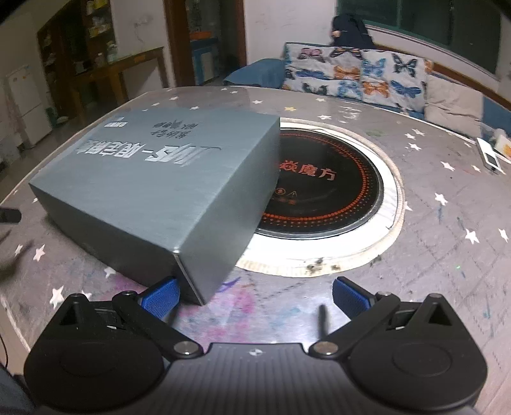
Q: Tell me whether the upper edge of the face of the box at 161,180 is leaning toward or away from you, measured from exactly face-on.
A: Away from me
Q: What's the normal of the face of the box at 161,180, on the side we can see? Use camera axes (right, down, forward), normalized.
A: [-0.06, -0.72, -0.69]
